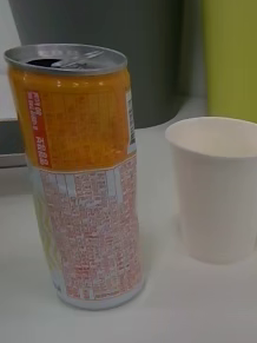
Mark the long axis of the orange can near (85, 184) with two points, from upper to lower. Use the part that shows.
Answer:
(64, 44) and (103, 308)
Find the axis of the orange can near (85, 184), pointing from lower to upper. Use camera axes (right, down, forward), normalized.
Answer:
x=-0.04, y=-0.92, z=-0.40
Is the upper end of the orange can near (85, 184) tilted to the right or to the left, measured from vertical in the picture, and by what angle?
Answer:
8 degrees left.
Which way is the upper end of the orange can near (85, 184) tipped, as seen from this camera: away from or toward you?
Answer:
Toward.
